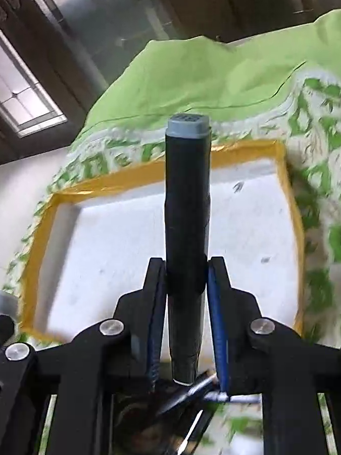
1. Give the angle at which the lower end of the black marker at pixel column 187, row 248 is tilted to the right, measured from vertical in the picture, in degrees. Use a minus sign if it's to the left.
-2
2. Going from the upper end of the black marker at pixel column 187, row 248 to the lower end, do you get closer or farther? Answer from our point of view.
Farther.
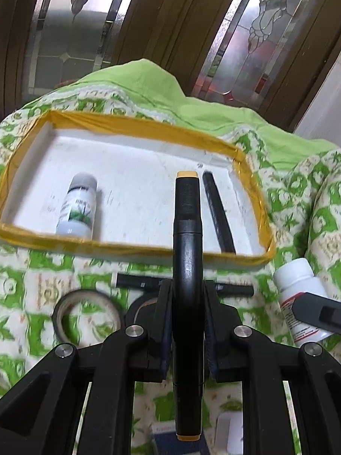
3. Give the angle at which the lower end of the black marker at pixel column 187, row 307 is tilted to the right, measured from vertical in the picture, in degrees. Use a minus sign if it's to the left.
1
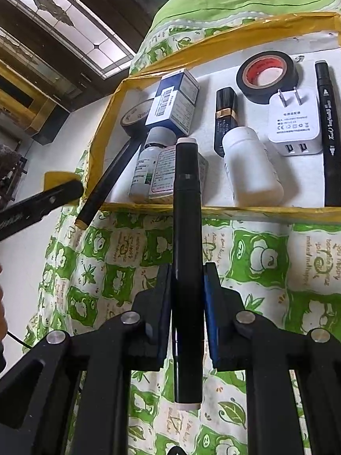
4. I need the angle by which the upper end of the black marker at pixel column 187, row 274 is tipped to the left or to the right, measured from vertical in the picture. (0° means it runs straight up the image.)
Left by 1°.
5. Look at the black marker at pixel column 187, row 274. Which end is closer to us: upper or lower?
Lower.
